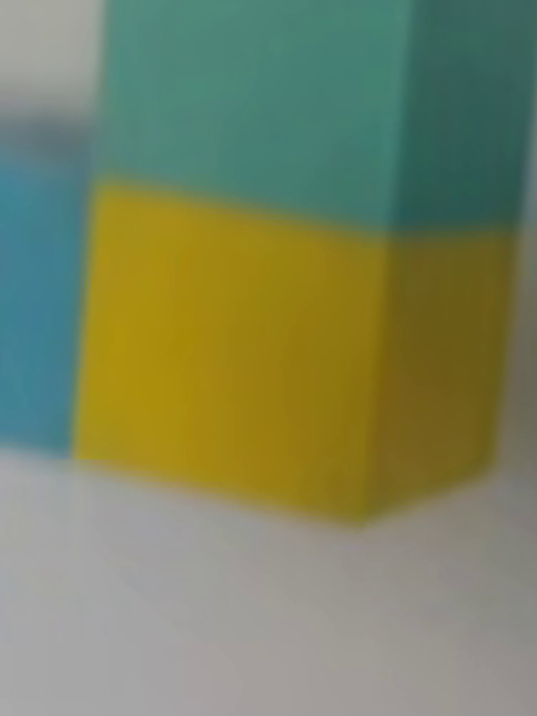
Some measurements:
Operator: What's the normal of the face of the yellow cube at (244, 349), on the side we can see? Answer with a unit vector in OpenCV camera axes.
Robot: (-0.47, 0.18, -0.86)
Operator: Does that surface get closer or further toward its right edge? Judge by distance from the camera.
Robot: closer
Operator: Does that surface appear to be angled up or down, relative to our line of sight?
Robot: down
